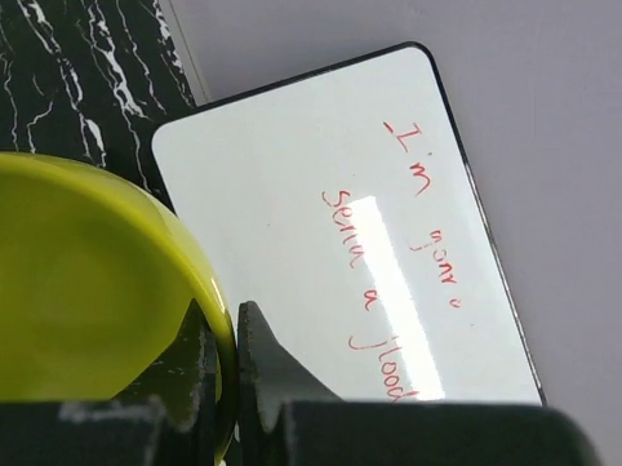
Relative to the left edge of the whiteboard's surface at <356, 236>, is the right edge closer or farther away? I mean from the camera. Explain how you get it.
Normal (right, down, forward): x=0.40, y=-0.04, z=-0.91
Result: Farther away
